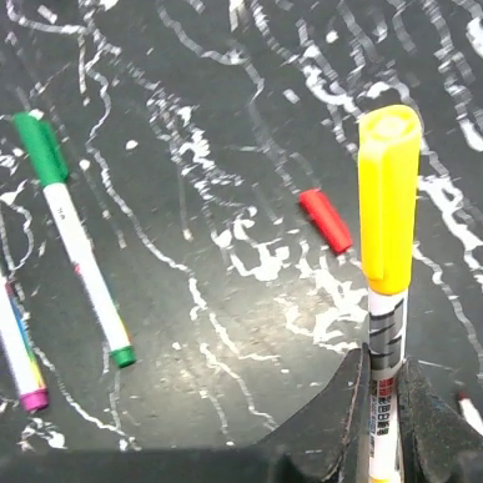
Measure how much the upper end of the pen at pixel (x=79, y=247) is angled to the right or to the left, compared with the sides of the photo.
22 degrees to the left
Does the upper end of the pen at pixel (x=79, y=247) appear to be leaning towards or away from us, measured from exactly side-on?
away from us
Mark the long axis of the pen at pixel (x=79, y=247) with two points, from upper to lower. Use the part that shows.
(x=25, y=113) and (x=126, y=365)
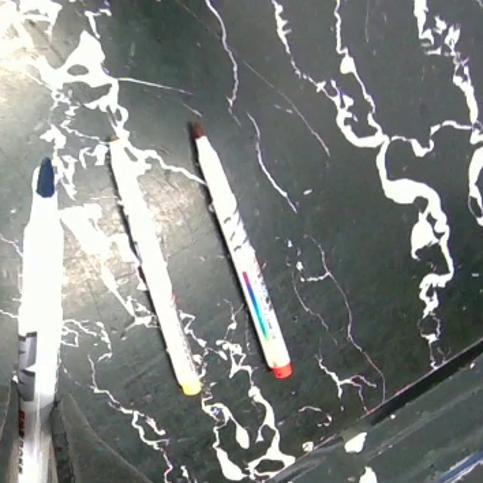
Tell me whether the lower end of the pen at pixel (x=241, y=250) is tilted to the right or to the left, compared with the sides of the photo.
to the right
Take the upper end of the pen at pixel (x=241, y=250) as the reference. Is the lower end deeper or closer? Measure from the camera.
deeper
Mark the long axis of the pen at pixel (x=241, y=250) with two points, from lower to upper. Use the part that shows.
(x=285, y=377) and (x=195, y=122)
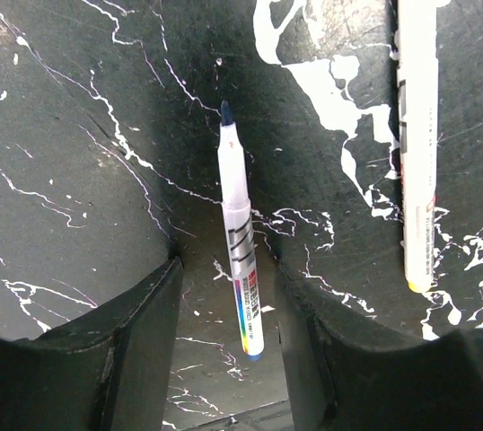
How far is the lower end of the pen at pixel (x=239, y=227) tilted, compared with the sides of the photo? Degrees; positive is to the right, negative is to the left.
7
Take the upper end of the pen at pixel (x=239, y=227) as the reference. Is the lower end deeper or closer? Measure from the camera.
deeper
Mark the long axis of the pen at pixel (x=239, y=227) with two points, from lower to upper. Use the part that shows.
(x=255, y=356) and (x=222, y=101)
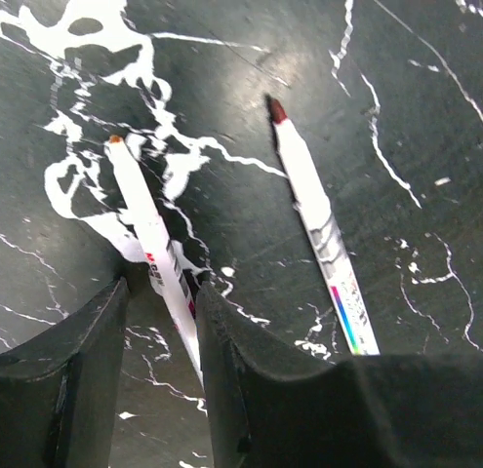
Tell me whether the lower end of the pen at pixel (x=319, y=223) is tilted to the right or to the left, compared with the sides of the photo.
to the right
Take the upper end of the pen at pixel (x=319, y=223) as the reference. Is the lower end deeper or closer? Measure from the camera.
deeper
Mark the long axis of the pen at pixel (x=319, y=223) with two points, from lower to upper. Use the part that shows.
(x=367, y=356) and (x=273, y=99)
